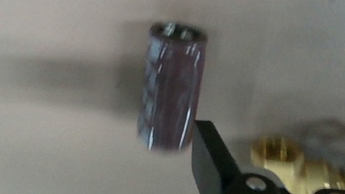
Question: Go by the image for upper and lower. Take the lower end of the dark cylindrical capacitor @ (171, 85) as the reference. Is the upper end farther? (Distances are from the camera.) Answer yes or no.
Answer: No

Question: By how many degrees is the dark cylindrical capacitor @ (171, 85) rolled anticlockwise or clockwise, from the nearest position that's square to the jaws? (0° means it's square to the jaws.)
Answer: Clockwise by 5°

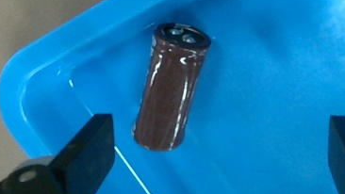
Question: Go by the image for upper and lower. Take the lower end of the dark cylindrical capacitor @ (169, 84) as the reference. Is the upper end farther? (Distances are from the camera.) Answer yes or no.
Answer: No

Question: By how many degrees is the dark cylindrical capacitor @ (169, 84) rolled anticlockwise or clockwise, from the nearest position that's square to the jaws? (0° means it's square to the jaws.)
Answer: Clockwise by 16°

